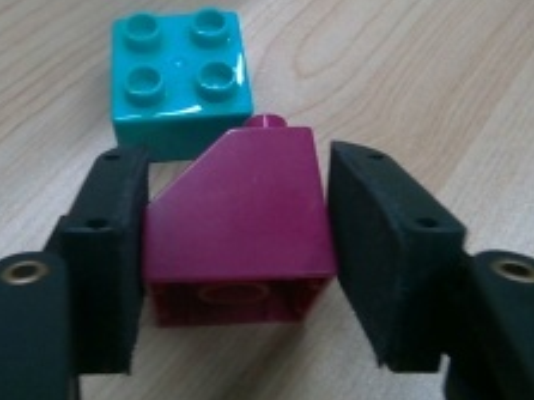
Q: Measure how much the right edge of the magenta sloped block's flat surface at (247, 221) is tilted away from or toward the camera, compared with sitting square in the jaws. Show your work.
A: Normal (right, down, forward): (0.09, -0.48, -0.87)
Line between the fingertips: (0.99, -0.01, 0.15)
Result: 2° toward
